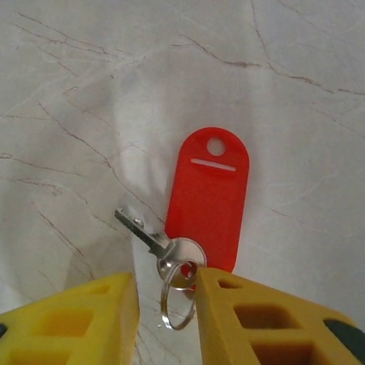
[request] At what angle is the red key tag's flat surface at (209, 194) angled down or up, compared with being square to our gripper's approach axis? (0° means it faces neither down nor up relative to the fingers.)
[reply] up by 39°
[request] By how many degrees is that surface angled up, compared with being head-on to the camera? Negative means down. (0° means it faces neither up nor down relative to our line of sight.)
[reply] 7
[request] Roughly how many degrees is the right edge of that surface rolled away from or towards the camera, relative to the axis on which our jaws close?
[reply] away from the camera by 7°
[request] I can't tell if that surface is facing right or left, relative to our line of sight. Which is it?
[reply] right
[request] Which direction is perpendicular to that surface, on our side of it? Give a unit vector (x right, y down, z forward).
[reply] (0.18, -0.16, -0.97)
